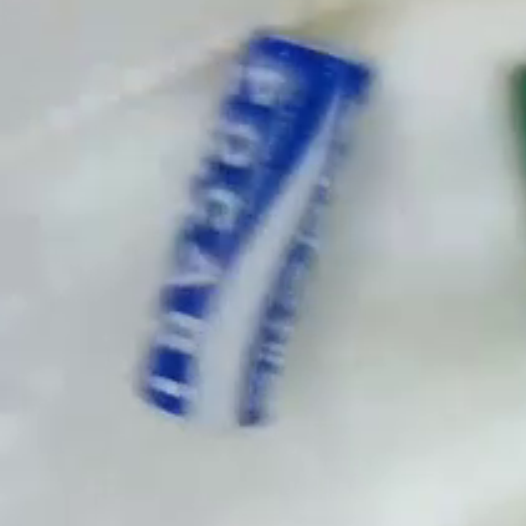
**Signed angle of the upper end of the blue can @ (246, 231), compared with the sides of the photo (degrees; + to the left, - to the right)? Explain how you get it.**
Ends: upper (312, 44); lower (197, 424)
Result: -17

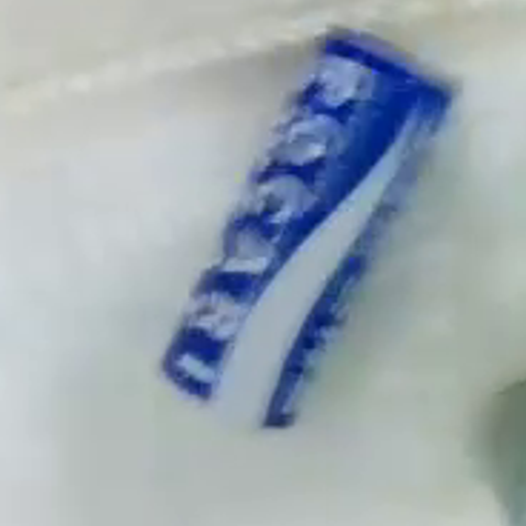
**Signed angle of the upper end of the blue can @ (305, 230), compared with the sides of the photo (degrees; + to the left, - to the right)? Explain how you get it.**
Ends: upper (406, 54); lower (210, 409)
Result: -29

